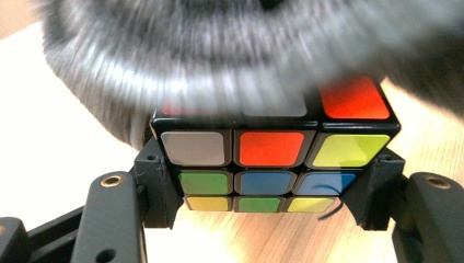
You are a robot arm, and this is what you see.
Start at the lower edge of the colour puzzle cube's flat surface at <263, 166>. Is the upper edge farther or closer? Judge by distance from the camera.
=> Closer
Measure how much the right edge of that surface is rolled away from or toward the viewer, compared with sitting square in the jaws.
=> Toward the viewer by 3 degrees
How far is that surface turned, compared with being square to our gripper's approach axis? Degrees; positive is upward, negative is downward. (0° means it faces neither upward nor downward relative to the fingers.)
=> -29
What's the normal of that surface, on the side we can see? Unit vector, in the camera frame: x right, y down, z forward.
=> [-0.04, 0.72, -0.69]
